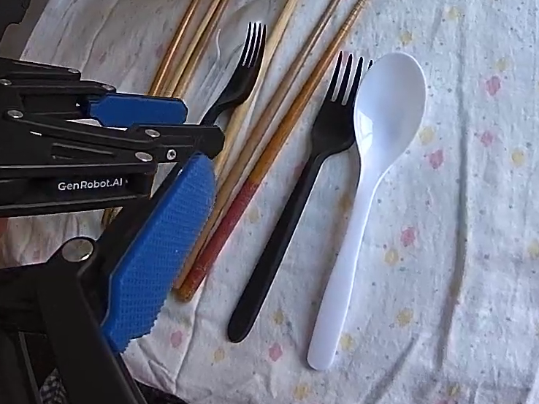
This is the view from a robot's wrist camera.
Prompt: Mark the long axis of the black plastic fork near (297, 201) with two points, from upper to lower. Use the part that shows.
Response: (362, 58) and (233, 342)

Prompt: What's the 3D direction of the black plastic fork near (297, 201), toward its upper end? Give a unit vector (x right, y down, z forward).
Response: x=0.42, y=-0.91, z=-0.02

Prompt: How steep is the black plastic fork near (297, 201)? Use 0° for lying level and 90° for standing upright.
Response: 1°

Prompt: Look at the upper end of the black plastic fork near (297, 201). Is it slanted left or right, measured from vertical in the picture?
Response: right

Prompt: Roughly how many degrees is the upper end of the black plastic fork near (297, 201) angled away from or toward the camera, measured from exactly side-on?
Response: 0°

